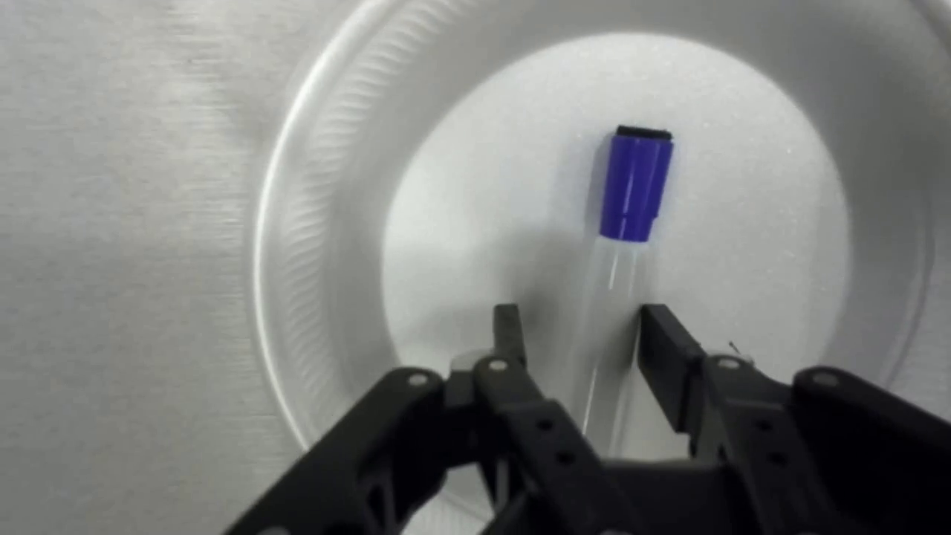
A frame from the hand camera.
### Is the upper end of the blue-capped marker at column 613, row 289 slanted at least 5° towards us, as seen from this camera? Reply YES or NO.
YES

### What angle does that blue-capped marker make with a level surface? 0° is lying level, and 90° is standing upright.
3°

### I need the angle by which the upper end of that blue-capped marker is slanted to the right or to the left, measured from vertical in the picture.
10° to the right

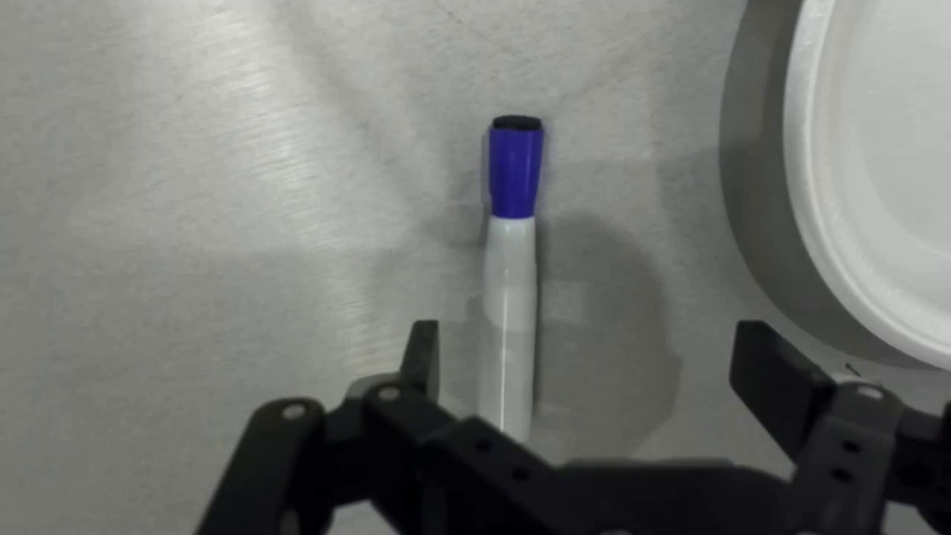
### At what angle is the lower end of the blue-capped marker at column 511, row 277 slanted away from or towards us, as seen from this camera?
29° away from us

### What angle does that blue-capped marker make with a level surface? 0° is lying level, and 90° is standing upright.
2°

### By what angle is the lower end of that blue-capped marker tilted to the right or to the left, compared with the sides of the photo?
2° to the left

